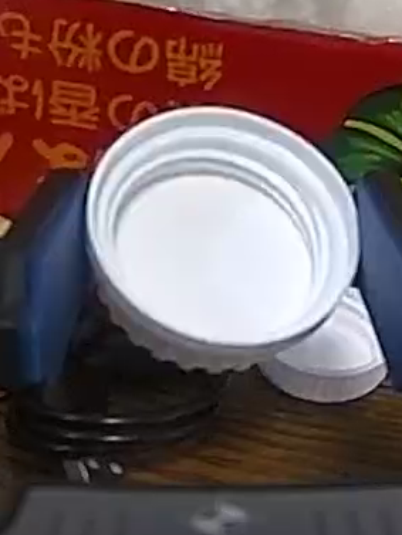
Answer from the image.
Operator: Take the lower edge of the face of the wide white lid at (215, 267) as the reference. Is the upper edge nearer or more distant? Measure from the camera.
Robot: More distant
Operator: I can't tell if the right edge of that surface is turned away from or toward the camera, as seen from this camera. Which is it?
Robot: Away
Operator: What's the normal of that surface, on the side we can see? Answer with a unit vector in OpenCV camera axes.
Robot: x=0.13, y=-0.43, z=-0.89
